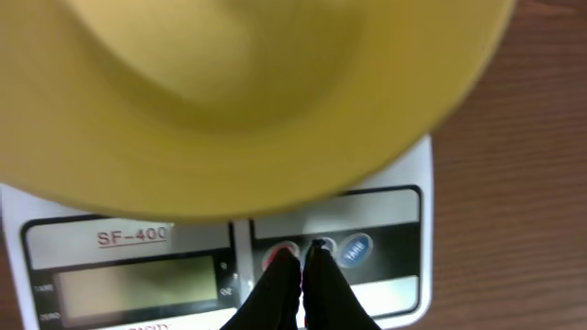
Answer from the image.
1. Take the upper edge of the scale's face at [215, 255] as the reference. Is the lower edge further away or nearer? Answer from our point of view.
Further away
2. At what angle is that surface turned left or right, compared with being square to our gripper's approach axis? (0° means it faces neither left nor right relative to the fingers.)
11 degrees right
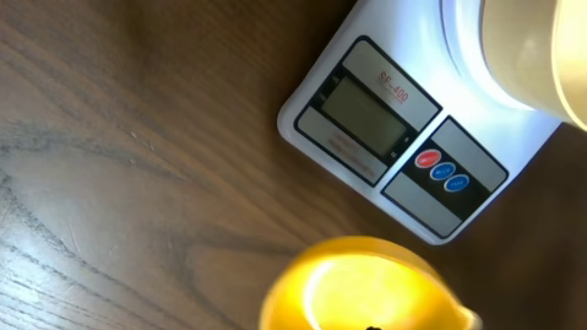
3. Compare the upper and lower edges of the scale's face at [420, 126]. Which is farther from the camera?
The lower edge
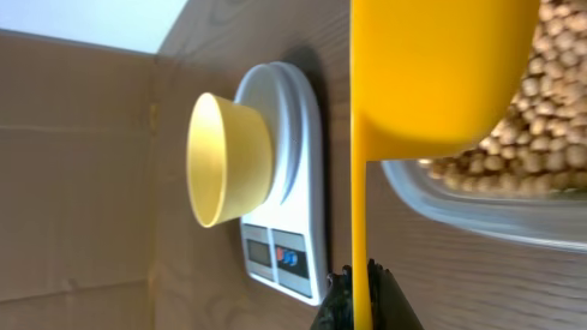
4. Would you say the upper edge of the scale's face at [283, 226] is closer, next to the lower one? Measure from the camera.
Yes
